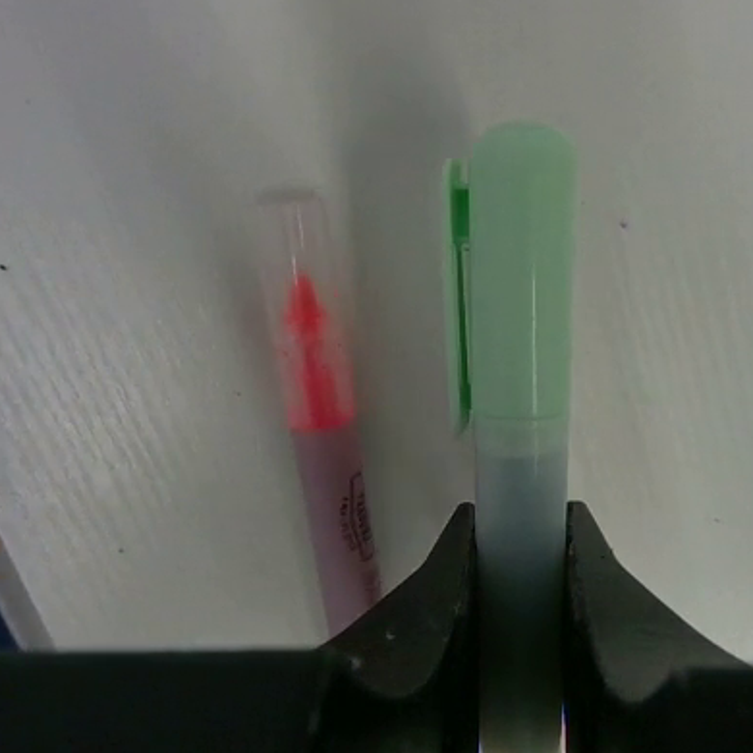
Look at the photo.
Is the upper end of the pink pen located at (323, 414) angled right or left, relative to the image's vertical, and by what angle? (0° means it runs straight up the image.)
left by 9 deg
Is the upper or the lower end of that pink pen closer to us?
the upper end
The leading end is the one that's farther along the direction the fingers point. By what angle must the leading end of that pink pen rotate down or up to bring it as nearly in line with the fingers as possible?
turn it down by 54 deg
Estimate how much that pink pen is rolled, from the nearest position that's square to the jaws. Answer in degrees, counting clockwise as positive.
-6
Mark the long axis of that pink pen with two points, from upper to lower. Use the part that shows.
(290, 192) and (357, 629)
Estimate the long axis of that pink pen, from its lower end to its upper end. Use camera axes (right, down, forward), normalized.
[-0.13, -0.98, -0.16]
